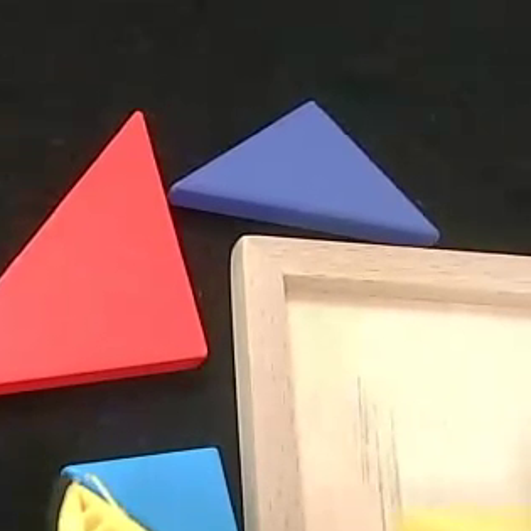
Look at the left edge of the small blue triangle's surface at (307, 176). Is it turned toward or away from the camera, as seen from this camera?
Toward
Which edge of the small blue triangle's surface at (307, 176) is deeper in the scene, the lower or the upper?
Upper
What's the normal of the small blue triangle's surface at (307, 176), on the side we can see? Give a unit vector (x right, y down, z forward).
x=0.38, y=-0.47, z=-0.80
